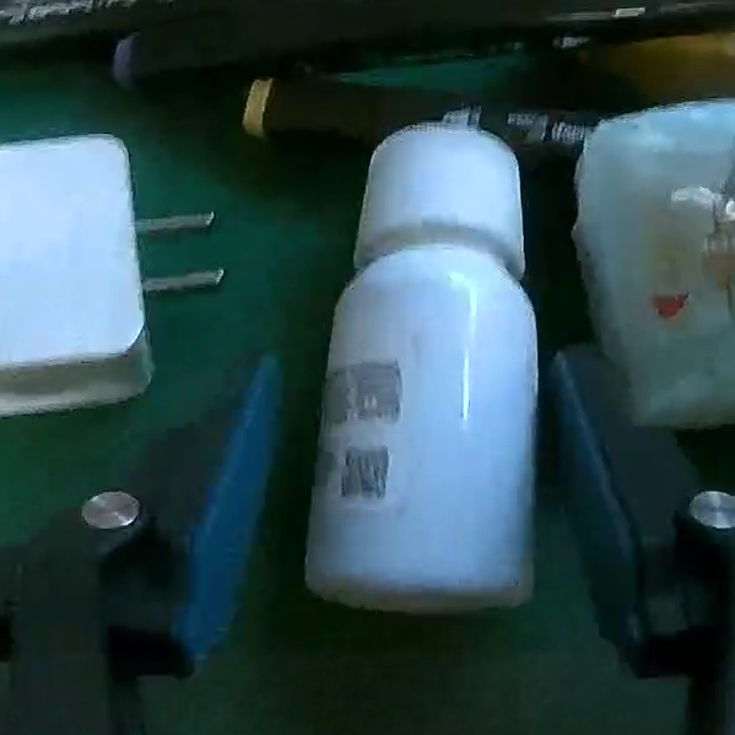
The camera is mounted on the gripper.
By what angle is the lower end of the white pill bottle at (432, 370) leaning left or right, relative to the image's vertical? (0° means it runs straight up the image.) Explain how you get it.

Ends: lower (401, 611); upper (459, 126)
Result: 7° left.

